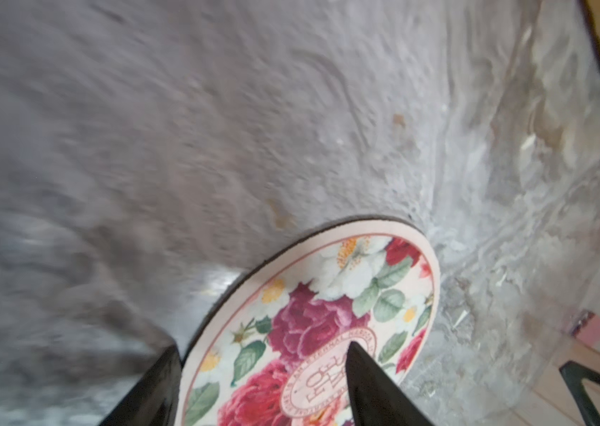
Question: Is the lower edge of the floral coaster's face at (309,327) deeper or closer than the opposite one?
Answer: deeper

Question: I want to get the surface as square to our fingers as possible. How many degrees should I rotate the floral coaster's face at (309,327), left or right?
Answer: turn it 22° left

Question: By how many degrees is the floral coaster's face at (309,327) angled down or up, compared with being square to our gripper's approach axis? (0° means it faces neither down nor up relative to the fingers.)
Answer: 4° up

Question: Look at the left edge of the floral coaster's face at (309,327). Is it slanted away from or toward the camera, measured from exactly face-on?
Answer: toward

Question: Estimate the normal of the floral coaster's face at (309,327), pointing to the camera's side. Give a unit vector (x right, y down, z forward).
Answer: (0.50, 0.35, -0.79)

